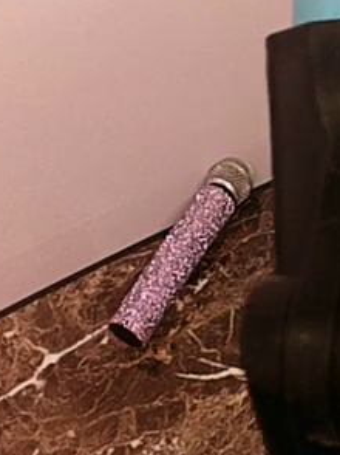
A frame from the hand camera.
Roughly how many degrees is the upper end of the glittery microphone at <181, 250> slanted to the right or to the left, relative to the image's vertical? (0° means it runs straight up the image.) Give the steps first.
Ends: upper <242, 162>; lower <124, 342>
Result: 33° to the right.
